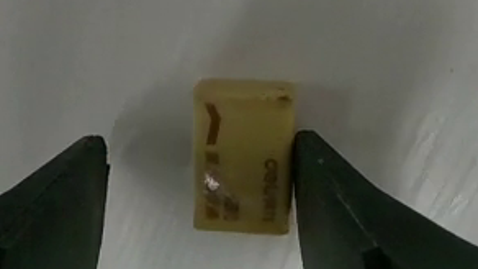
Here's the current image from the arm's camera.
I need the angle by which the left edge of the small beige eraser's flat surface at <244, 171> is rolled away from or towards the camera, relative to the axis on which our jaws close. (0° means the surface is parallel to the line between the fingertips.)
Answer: away from the camera by 7 deg
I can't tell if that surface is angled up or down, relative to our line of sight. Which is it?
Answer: down
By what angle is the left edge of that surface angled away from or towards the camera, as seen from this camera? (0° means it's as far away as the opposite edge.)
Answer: away from the camera by 6 deg
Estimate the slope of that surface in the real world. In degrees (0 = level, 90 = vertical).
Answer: 1 deg
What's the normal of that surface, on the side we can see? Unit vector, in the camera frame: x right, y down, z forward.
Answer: x=-0.10, y=0.32, z=-0.94
